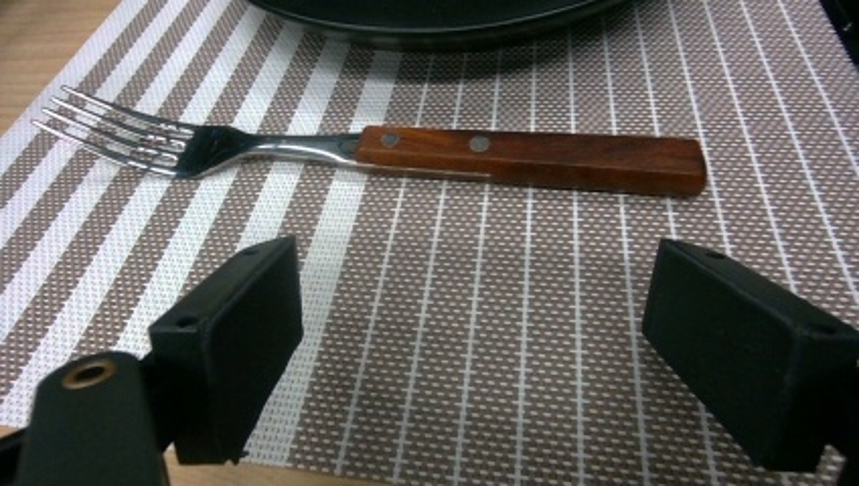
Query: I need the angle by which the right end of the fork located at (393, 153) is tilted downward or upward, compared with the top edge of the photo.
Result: 3° downward
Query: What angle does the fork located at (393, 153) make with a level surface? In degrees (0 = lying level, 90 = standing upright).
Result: 2°
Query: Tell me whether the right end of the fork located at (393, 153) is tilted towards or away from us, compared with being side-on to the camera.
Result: towards us
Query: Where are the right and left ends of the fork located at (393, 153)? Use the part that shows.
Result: (707, 168) and (35, 138)
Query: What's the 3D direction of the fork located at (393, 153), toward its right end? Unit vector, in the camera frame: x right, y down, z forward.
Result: (0.97, 0.09, -0.21)
